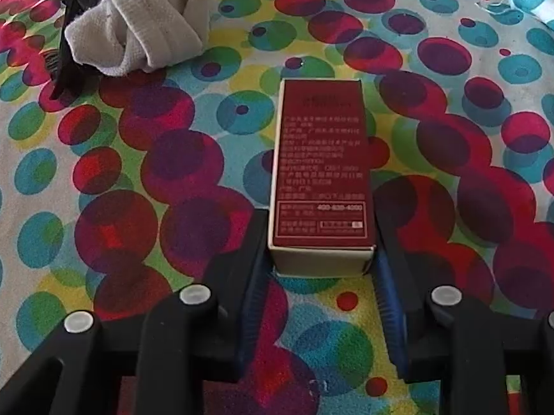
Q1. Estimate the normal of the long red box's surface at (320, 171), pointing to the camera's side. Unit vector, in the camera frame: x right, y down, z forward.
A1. [-0.10, -0.45, -0.89]

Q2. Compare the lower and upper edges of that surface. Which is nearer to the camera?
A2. The lower edge

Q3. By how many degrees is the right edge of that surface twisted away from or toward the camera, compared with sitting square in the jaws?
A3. 1 deg toward the camera

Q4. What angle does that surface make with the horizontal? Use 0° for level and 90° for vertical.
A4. 2 deg

